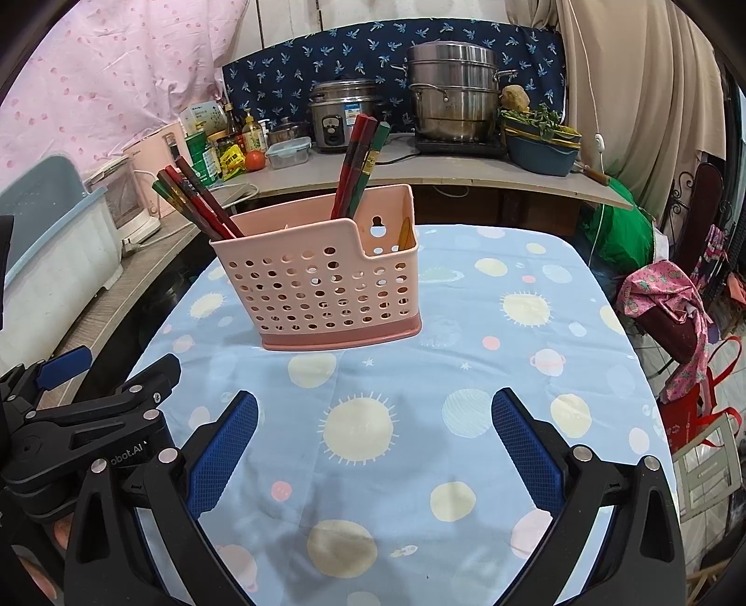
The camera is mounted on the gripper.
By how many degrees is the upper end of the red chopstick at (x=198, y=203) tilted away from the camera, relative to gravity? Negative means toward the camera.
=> 5
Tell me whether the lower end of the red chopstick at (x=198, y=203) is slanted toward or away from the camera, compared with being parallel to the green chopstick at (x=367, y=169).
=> toward
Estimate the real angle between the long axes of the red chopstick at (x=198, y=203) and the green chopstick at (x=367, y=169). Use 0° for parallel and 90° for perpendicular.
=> 44 deg
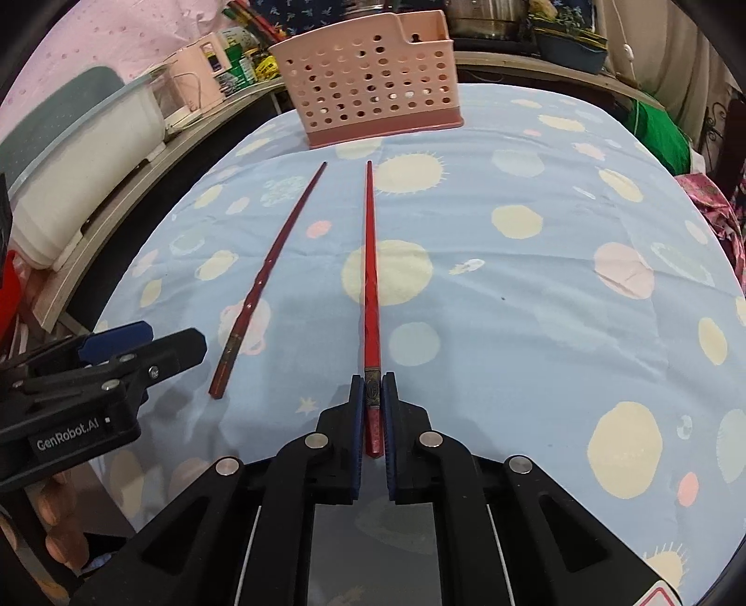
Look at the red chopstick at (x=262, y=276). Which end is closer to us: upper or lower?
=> lower
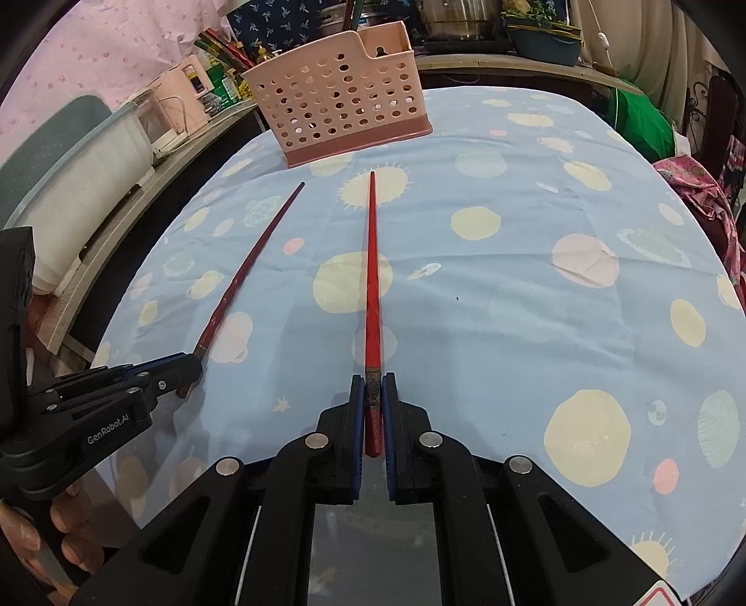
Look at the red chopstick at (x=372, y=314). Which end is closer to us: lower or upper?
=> lower
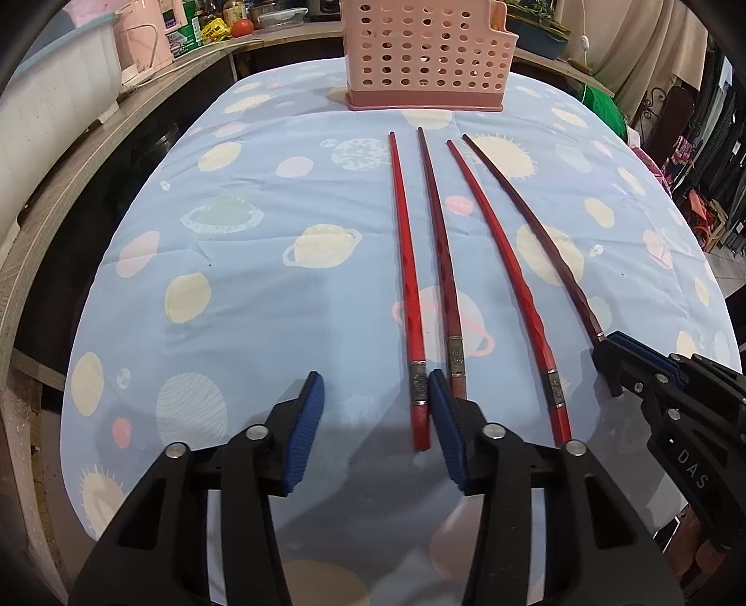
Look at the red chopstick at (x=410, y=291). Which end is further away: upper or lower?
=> upper
